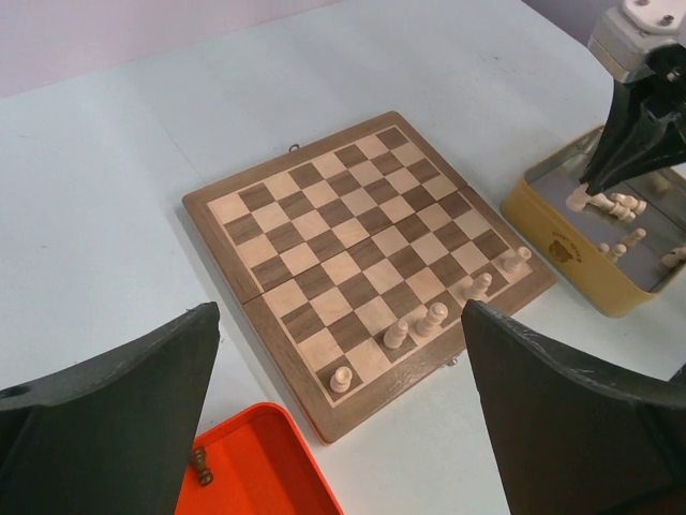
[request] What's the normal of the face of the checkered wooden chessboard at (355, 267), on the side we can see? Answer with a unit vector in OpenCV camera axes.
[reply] [0.10, -0.50, -0.86]
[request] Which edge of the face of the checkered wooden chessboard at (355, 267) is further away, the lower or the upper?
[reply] Upper.
